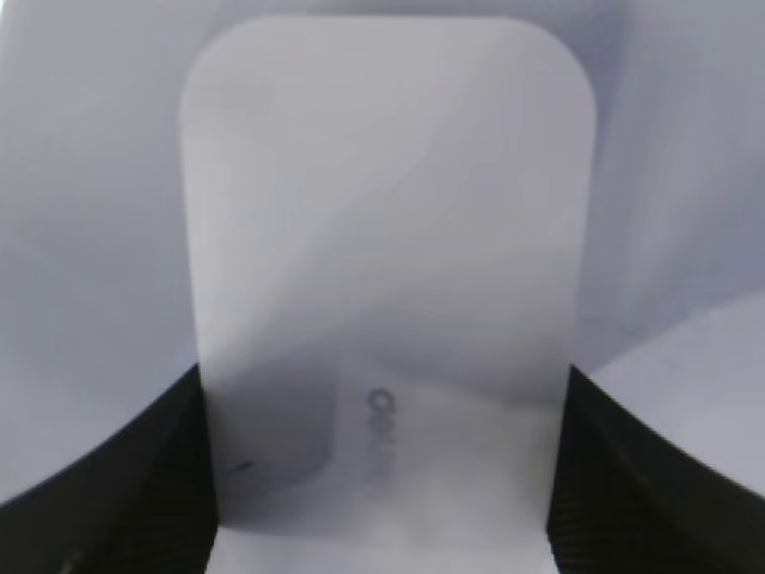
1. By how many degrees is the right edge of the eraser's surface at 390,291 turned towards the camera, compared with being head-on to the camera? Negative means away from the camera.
1
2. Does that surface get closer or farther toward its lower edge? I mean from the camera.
Farther
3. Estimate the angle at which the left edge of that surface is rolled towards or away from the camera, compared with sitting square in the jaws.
Away by 3 deg
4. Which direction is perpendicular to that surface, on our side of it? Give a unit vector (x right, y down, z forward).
x=-0.03, y=0.34, z=-0.94
